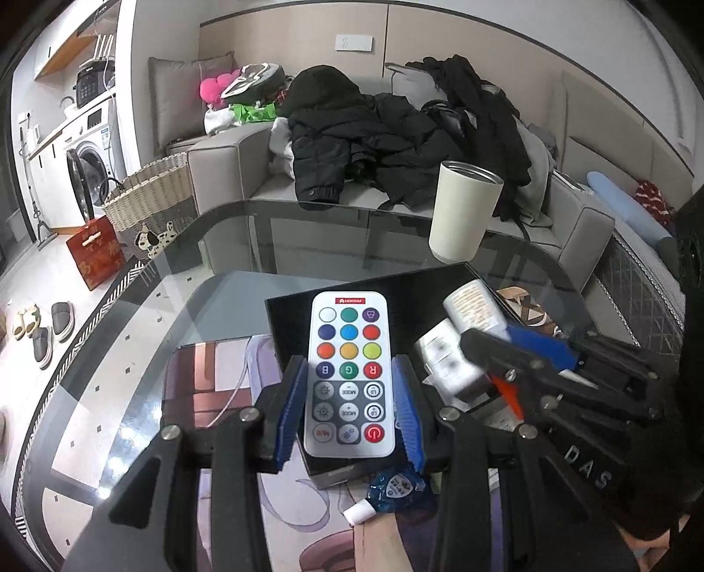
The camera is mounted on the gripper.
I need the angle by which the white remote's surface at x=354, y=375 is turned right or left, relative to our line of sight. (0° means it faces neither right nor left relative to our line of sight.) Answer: 0°.
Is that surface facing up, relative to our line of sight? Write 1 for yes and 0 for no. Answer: 1
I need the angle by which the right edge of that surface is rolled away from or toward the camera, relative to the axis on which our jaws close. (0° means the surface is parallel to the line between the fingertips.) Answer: Toward by 1°.
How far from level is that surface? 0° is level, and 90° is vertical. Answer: 18°.
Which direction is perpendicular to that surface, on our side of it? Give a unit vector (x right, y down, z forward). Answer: (0.00, -0.57, -0.82)
